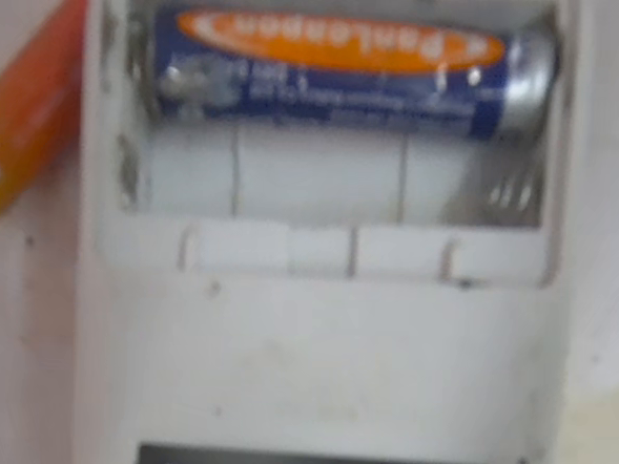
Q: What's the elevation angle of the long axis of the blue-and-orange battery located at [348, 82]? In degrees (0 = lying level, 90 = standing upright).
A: 11°.
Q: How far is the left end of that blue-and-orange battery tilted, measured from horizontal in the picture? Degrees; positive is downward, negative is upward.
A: -3
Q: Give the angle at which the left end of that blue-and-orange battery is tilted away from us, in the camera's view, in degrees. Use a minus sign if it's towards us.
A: 0
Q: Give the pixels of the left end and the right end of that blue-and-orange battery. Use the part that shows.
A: [148, 71] and [553, 94]
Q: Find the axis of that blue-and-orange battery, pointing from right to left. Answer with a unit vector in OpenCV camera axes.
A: (-1.00, -0.06, 0.04)
